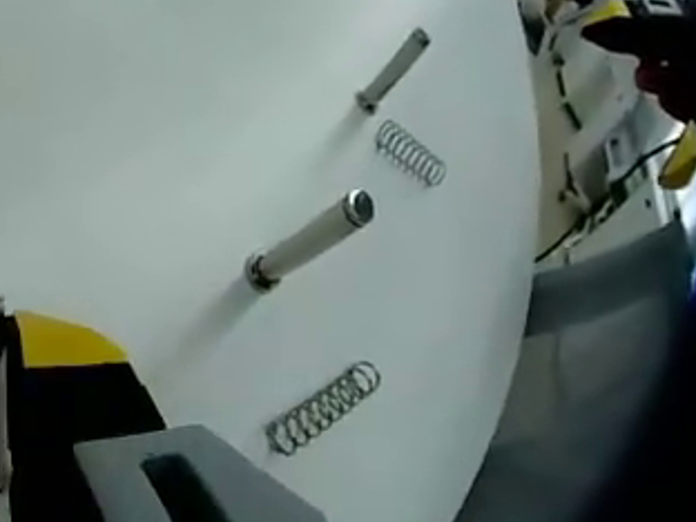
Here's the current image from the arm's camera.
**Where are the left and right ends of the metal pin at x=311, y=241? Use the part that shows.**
x=248, y=279 and x=370, y=199

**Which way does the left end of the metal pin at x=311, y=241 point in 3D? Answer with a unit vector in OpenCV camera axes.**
[-0.67, 0.33, 0.67]

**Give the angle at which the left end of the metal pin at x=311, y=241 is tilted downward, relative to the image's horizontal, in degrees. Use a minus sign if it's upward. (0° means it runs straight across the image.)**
33

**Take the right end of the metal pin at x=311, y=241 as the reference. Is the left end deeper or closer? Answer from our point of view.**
deeper

